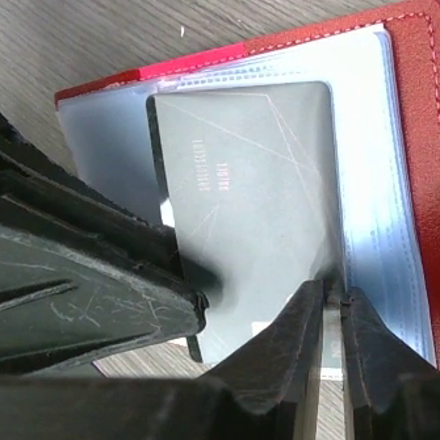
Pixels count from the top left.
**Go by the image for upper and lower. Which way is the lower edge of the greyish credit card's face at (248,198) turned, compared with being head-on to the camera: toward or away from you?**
Away

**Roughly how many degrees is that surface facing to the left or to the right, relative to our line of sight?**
36° left

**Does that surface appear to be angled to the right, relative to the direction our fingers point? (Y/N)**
N

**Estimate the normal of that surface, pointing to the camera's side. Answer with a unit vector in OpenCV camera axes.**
[-0.61, 0.24, -0.75]

